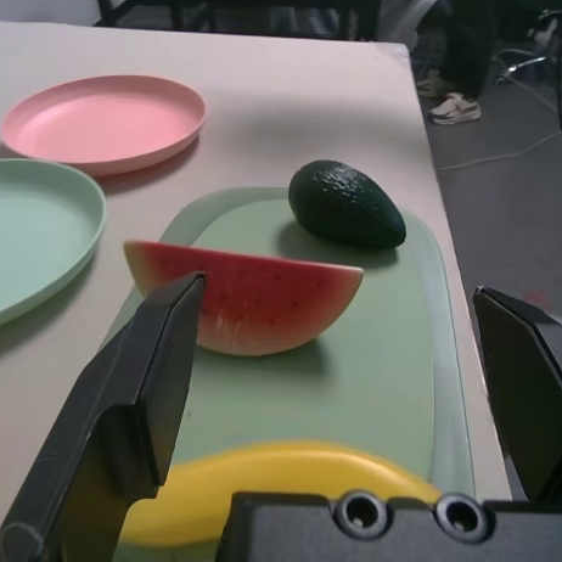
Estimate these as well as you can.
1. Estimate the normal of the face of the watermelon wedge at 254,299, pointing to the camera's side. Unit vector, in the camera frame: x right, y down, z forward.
(-0.08, 0.42, -0.90)
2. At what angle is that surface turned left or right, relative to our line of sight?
left by 9°
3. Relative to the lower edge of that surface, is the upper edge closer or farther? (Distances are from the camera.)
closer
